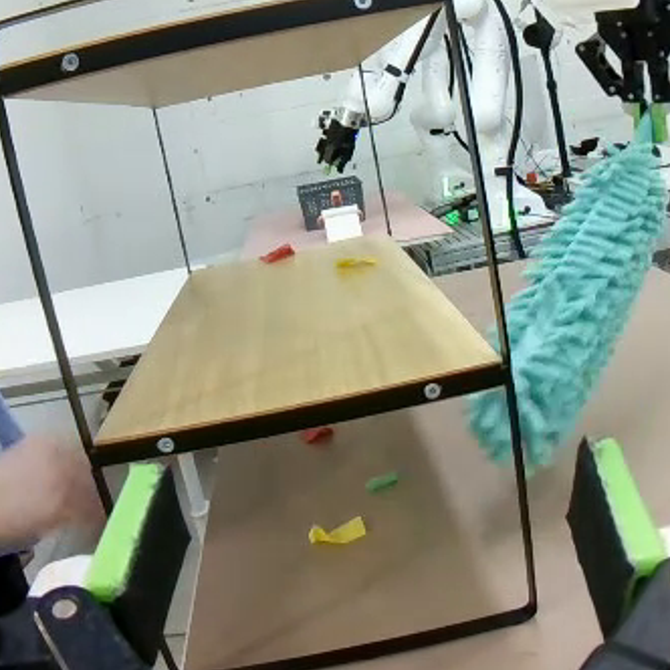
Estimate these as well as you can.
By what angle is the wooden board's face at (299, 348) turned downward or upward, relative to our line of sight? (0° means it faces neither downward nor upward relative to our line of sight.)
71 degrees up
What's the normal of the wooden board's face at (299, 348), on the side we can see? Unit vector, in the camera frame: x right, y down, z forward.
[-0.18, -0.94, -0.30]
